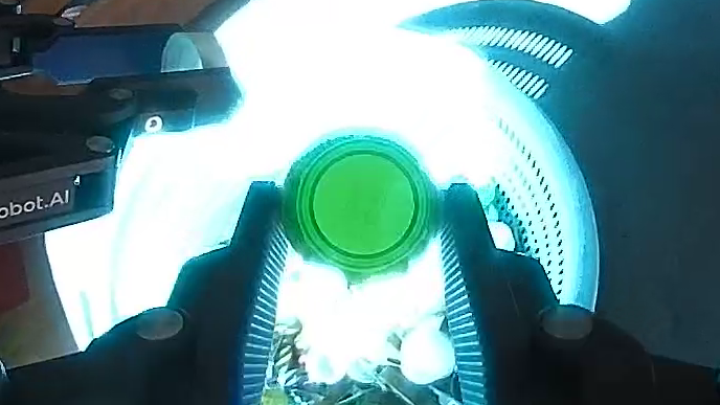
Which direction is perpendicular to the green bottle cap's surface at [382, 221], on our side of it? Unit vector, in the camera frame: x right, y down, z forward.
(-0.07, -0.19, -0.98)
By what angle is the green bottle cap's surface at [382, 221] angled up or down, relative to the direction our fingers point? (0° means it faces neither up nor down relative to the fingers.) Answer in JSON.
{"direction": "up", "degrees": 40}
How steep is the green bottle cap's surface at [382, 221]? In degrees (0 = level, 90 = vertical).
13°.
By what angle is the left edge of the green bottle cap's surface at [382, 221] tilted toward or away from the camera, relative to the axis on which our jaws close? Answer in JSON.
{"direction": "away", "degrees": 4}
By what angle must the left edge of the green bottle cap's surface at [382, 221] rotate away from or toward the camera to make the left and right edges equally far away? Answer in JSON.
{"turn": "toward", "degrees": 2}
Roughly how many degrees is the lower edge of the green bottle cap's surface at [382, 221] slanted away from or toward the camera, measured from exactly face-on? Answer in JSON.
{"direction": "toward", "degrees": 9}
